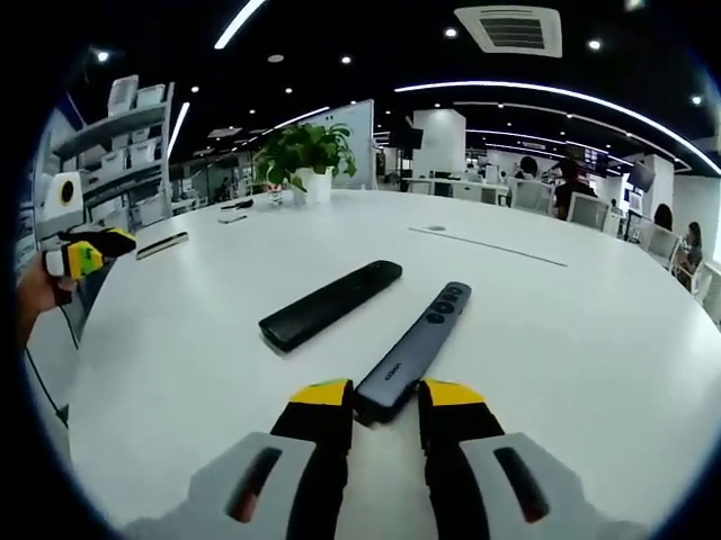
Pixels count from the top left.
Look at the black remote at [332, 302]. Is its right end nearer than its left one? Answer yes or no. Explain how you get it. Ends: right [398, 262]; left [267, 341]
Axis, left to right (right, down, forward): (0.64, -0.34, 0.69)
Result: no
